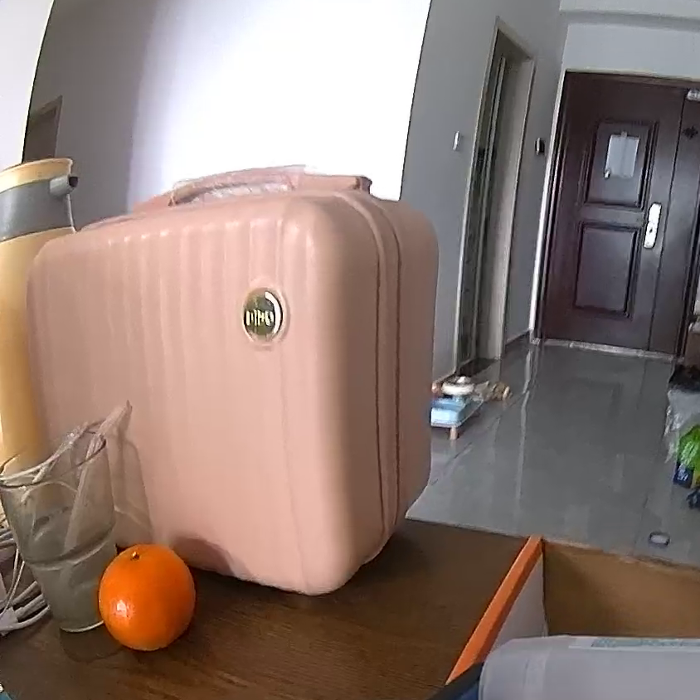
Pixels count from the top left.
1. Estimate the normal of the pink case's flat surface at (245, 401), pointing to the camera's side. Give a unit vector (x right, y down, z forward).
x=-0.45, y=0.23, z=-0.86
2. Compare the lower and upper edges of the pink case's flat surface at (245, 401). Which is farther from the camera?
lower
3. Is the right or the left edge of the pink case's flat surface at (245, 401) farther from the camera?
left
